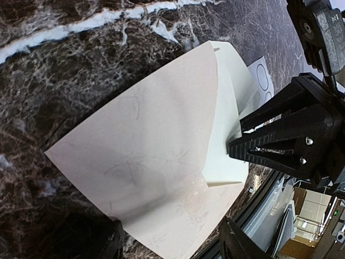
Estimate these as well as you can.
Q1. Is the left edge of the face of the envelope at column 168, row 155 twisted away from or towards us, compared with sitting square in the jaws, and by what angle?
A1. Towards us by 41 degrees

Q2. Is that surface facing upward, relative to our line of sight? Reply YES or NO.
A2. NO

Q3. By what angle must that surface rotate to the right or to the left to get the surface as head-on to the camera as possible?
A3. Turn it to the left by 42 degrees

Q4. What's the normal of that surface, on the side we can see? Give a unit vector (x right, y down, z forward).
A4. (0.66, 0.15, -0.73)

